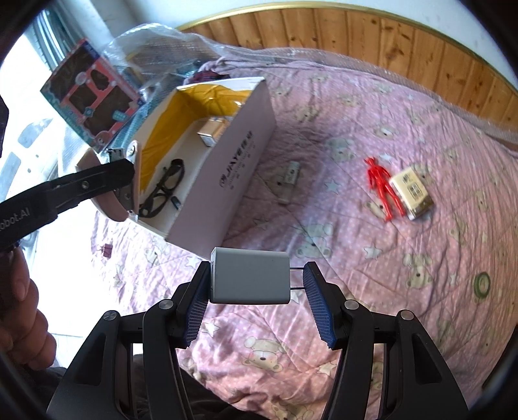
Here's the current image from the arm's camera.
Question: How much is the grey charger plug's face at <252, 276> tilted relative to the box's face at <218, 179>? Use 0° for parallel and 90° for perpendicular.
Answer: 63 degrees

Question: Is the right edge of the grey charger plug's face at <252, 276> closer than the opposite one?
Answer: Nope

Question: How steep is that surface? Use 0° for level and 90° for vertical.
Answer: 28 degrees

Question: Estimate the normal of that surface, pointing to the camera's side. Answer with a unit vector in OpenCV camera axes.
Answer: x=0.26, y=-0.40, z=-0.88

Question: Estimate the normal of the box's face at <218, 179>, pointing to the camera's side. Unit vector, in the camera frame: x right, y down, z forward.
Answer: x=0.90, y=0.24, z=-0.36

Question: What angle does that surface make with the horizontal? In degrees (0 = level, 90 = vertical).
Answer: 89 degrees

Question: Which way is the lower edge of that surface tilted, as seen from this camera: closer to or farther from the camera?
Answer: Farther

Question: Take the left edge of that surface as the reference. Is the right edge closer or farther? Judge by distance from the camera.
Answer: Farther

